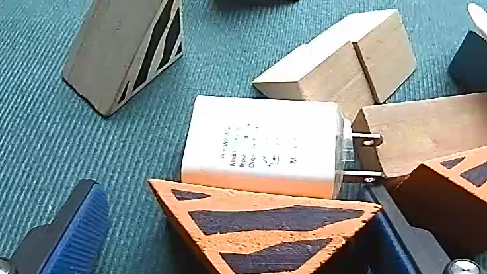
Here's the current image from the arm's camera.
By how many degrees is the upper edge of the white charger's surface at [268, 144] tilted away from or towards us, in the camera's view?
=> away from us by 28 degrees
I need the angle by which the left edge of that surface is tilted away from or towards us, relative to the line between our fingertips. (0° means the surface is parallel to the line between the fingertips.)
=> away from us by 1 degree
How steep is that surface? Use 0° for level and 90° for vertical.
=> 2 degrees
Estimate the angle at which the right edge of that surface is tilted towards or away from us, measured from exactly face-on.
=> away from us by 5 degrees
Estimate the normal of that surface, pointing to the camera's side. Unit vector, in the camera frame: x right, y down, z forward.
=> x=0.02, y=-0.48, z=-0.88
